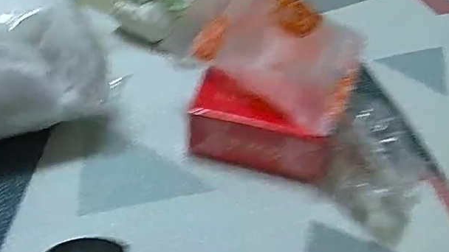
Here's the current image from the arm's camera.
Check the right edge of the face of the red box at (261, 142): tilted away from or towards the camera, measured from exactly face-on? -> towards
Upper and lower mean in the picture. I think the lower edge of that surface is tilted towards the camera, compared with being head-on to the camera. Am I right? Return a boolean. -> false
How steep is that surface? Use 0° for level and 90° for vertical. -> 83 degrees
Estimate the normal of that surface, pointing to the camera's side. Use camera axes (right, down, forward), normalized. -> (-0.22, 0.54, -0.81)
